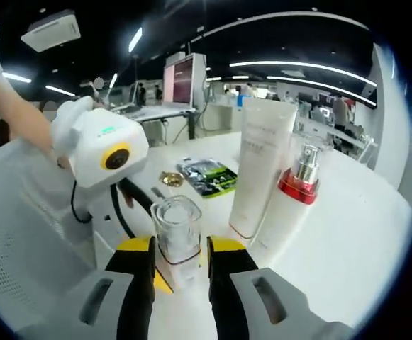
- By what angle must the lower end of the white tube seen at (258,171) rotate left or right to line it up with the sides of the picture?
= Turn it 13° right.
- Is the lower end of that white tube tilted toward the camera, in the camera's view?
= No.
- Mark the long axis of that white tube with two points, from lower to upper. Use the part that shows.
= (235,241) and (270,98)
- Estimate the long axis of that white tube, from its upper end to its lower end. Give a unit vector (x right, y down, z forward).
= x=-0.08, y=0.90, z=0.42
